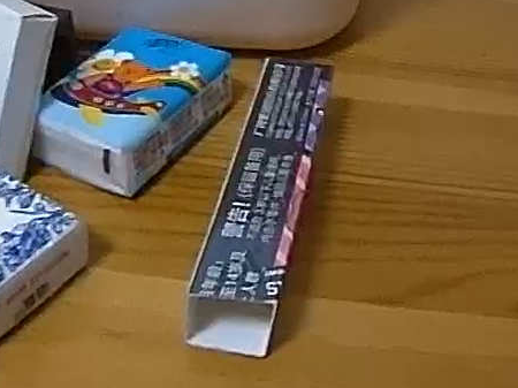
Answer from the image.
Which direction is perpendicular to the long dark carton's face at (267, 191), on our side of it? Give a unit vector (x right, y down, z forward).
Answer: x=-0.04, y=-0.73, z=-0.68
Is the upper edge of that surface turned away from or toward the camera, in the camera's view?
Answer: away
